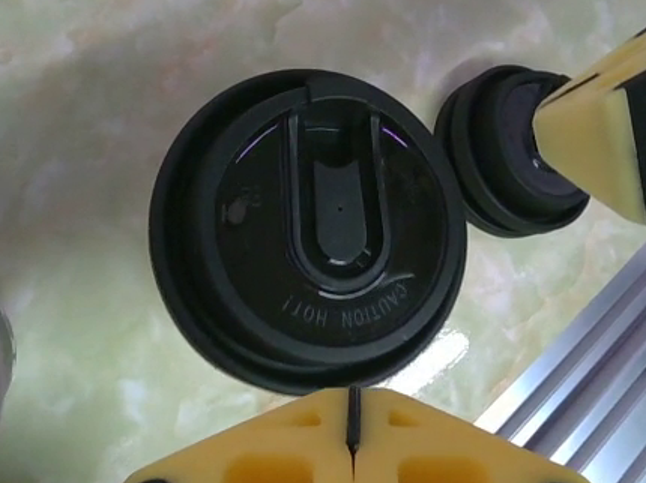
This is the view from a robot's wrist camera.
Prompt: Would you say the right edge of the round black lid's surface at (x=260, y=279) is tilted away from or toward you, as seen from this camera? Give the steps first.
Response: Normal (right, down, forward): x=0.31, y=-0.09, z=-0.95
Result: Away.

